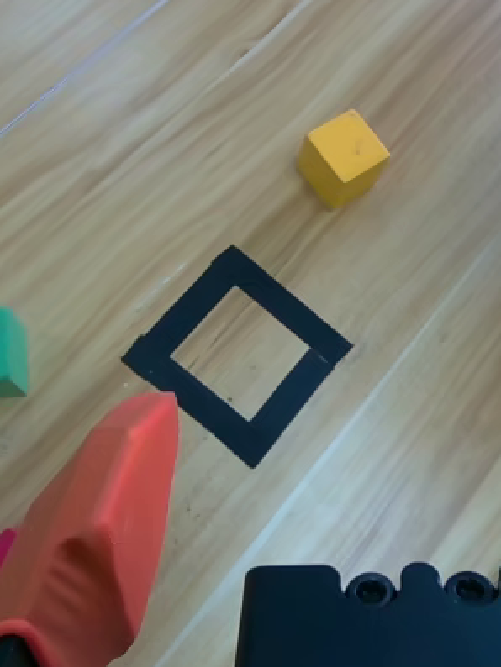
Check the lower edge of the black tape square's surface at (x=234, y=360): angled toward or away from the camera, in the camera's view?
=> Toward the camera.
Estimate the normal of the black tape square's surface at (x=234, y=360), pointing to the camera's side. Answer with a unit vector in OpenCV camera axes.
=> x=0.09, y=-0.29, z=-0.95
